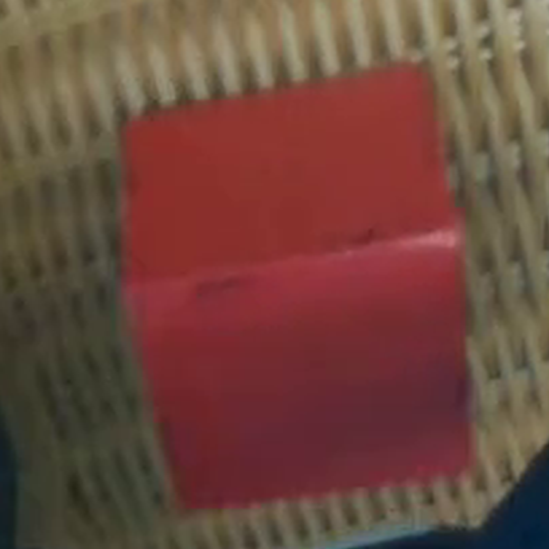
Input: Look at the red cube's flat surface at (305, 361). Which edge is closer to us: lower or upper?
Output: upper
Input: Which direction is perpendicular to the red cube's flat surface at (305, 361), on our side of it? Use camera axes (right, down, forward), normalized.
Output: (0.06, 0.59, -0.80)
